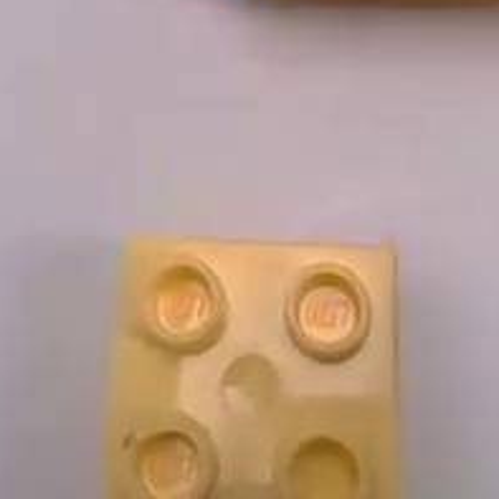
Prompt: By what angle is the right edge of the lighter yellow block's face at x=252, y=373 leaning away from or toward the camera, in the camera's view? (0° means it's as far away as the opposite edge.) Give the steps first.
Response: Normal (right, down, forward): [-0.05, -0.22, -0.98]
Result: 3 deg toward the camera.

